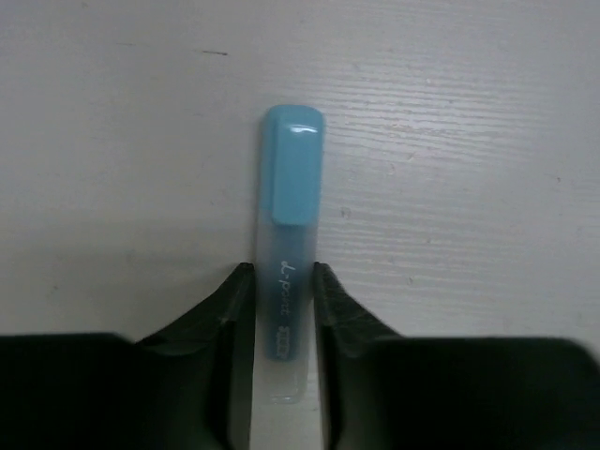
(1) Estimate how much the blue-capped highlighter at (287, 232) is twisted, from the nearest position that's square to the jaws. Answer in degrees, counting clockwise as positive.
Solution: 4
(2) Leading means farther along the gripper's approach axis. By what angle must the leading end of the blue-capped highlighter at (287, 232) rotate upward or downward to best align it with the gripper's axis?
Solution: Turn it 46° down
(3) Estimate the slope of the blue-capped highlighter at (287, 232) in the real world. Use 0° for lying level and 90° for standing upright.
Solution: 3°
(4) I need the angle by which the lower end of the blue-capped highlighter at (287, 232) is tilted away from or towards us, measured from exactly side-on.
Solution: 8° away
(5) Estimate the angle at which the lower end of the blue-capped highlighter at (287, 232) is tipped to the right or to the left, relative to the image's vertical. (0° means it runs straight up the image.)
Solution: 2° left
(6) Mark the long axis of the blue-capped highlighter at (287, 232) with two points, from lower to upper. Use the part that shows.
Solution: (282, 361) and (292, 104)
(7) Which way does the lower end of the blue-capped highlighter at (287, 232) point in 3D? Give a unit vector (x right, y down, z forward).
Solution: (-0.04, 0.99, 0.10)
